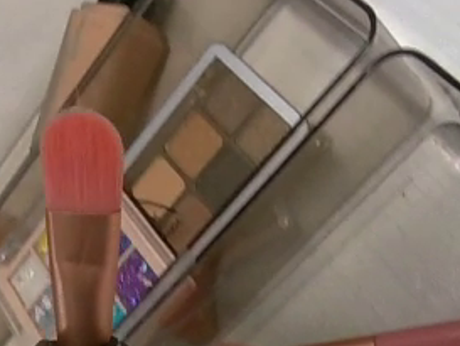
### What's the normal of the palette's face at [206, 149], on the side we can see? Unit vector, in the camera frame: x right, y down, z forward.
[-0.45, -0.20, -0.87]

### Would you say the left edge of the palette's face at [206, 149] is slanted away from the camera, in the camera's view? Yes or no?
yes

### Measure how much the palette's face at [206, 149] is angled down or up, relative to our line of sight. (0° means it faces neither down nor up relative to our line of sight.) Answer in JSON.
{"direction": "up", "degrees": 15}

